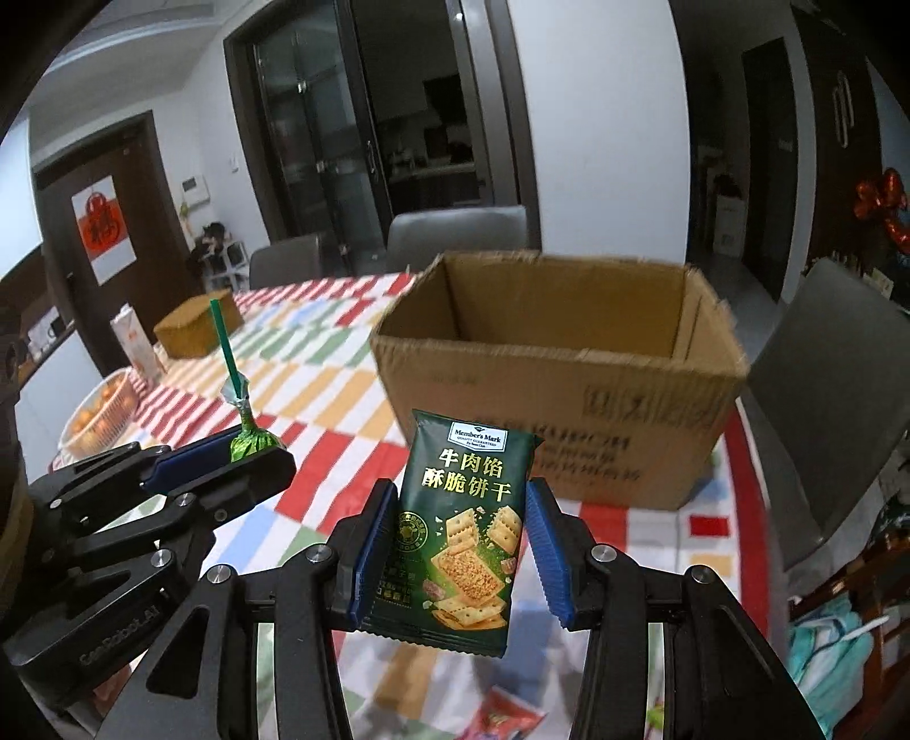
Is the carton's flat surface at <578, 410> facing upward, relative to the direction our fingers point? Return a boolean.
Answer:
False
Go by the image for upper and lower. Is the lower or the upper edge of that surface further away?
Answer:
Lower
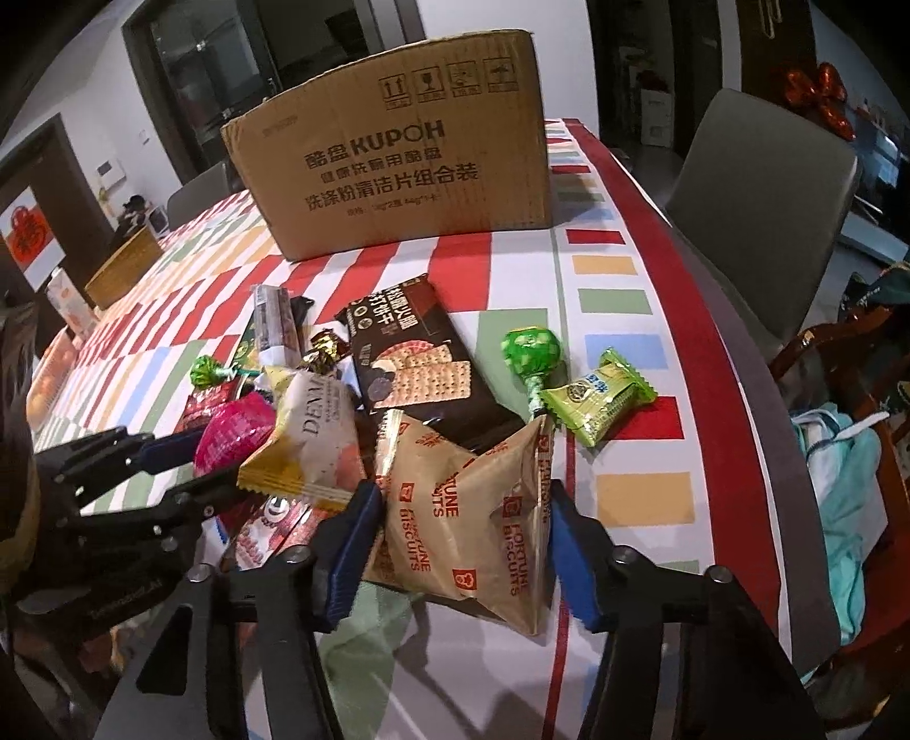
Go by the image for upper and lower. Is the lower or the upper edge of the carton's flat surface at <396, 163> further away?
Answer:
Lower
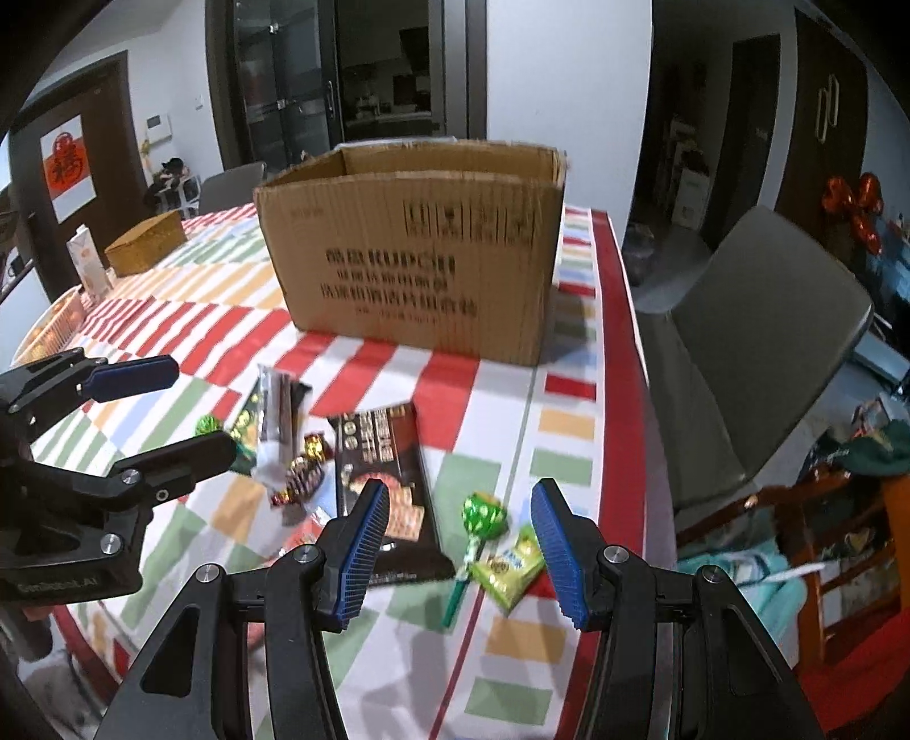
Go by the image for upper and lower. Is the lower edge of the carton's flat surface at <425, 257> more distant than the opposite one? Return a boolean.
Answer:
True
